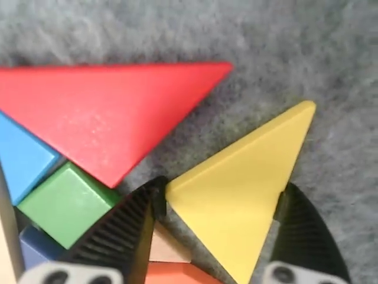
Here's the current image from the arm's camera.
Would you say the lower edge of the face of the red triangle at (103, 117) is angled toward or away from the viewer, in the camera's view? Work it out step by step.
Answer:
Normal (right, down, forward): (-0.04, 0.41, -0.91)
Result: away
